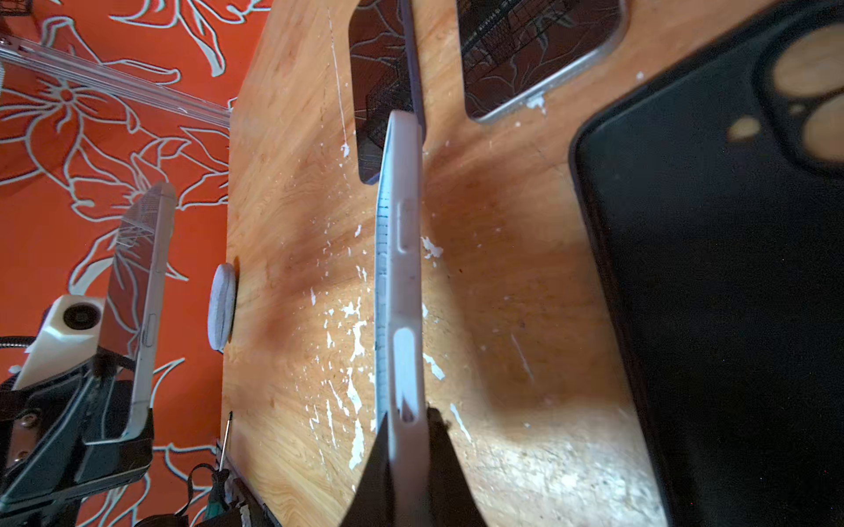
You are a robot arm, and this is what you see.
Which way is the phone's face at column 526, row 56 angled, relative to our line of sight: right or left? left
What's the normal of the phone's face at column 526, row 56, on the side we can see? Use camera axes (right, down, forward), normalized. (-0.73, -0.04, -0.68)
